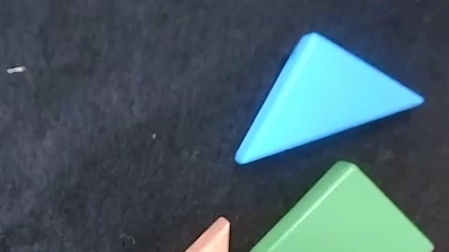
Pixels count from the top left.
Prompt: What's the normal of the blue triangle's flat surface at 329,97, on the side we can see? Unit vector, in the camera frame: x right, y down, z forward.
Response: [0.25, 0.02, -0.97]

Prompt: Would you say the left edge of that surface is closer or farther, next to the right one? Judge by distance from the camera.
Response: closer

